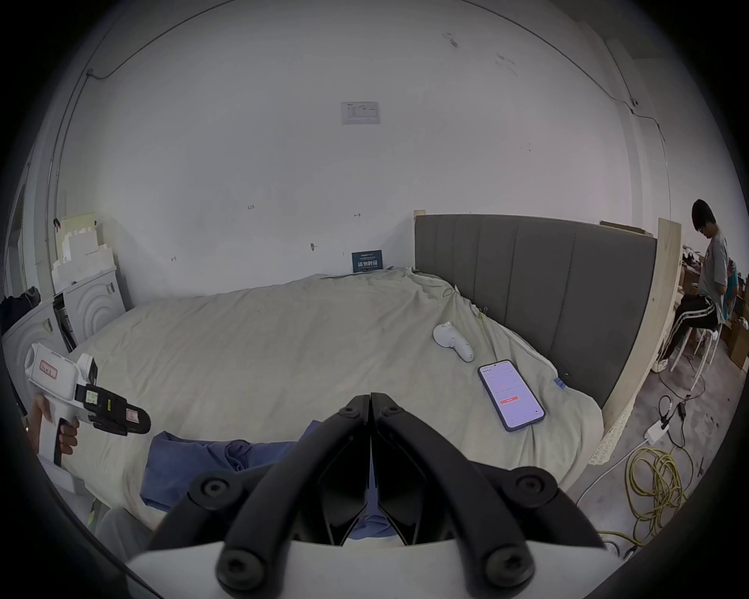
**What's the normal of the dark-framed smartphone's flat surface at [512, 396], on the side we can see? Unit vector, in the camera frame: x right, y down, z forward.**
x=-0.20, y=-0.90, z=-0.38

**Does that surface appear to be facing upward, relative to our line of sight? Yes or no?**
yes

